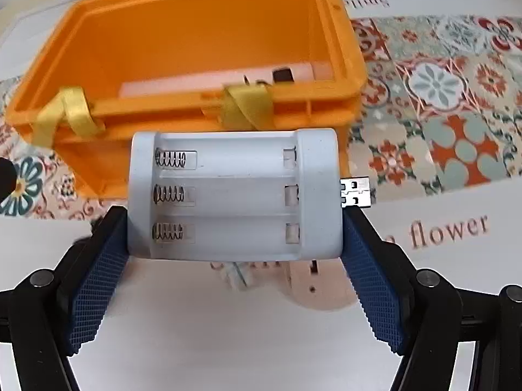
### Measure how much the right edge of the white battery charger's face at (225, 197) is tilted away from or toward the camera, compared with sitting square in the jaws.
toward by 2 degrees

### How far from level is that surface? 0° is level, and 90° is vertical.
22 degrees

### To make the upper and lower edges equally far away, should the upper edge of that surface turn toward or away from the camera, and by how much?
turn it toward the camera by 5 degrees

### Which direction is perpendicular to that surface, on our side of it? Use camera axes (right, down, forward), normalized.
[0.05, -0.10, -0.99]

